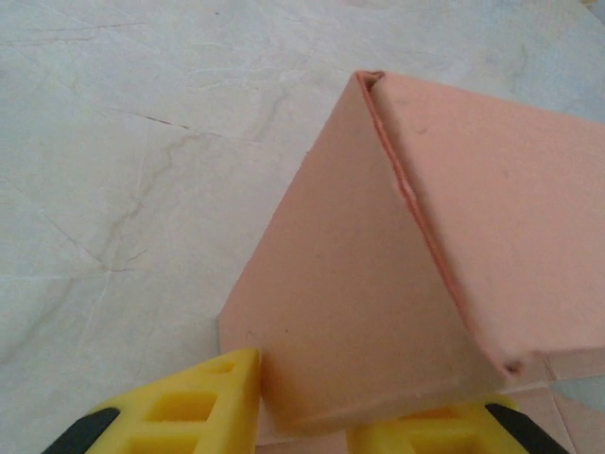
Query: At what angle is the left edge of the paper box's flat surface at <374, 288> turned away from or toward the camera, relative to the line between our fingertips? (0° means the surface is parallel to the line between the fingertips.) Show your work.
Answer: Normal (right, down, forward): [-0.88, -0.03, -0.47]
Line between the fingertips: [1.00, -0.01, 0.01]
Result: away by 62°
